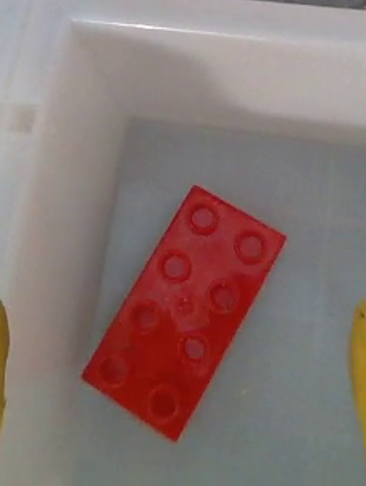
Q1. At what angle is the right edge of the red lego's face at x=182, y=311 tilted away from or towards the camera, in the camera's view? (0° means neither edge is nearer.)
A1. Towards by 7°

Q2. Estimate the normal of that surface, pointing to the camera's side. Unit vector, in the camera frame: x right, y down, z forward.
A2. x=-0.12, y=-0.12, z=-0.99

